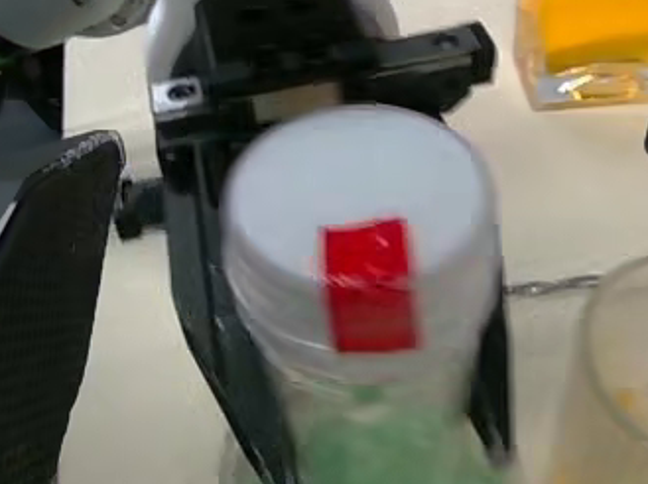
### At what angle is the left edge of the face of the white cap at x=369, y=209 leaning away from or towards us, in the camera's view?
0 degrees

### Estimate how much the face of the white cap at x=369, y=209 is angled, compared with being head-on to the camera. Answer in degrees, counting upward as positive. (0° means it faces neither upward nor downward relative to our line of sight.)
42

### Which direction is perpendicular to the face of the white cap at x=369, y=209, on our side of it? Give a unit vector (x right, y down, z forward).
x=-0.04, y=-0.64, z=-0.77

